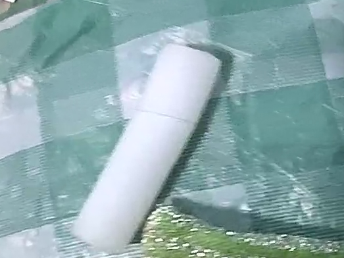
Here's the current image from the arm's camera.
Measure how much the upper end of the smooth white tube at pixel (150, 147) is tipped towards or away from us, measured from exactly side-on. 3° away
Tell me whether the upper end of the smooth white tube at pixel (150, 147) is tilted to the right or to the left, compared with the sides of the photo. right
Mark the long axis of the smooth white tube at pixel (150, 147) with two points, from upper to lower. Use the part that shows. (206, 45) and (102, 252)
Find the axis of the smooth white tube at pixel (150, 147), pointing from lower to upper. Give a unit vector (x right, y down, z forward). (0.45, -0.89, 0.10)
